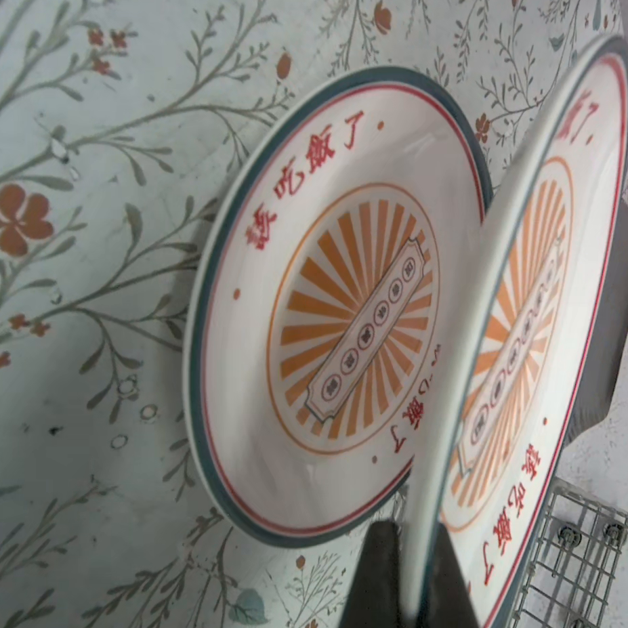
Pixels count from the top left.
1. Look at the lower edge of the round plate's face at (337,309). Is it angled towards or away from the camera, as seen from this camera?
away
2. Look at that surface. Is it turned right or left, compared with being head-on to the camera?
right
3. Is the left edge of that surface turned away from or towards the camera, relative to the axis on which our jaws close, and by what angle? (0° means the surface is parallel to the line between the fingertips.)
54 degrees towards
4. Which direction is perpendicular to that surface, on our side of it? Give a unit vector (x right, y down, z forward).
(0.68, 0.26, -0.68)
